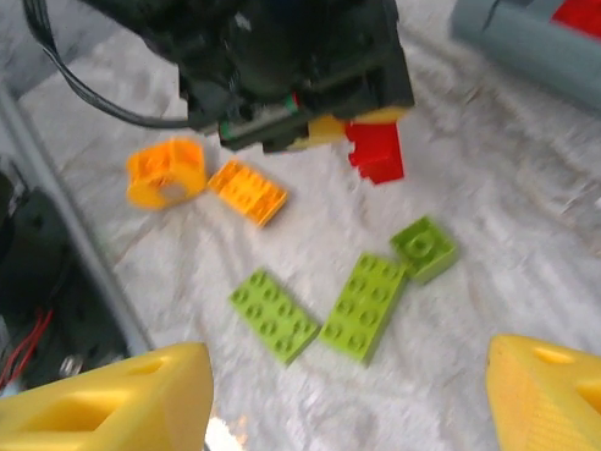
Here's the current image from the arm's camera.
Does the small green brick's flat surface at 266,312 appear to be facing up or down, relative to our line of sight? up
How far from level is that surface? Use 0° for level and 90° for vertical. 2 degrees
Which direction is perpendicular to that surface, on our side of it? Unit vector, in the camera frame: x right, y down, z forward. x=-0.27, y=-0.45, z=-0.85
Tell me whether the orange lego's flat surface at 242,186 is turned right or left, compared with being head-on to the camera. left
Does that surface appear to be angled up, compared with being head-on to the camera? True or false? true
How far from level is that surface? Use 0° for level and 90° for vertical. 5 degrees
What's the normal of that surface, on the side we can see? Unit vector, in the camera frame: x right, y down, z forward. x=-0.30, y=-0.38, z=-0.88
